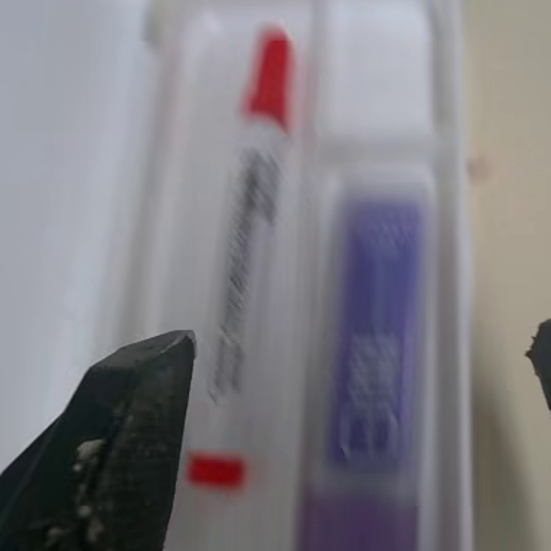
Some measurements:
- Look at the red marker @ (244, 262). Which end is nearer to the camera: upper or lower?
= Lower.
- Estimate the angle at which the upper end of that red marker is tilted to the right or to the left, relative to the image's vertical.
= 9 degrees right.
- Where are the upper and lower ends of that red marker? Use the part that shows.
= (280, 30) and (211, 487)
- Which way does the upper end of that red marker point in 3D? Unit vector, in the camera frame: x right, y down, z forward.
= (0.13, -0.95, 0.29)
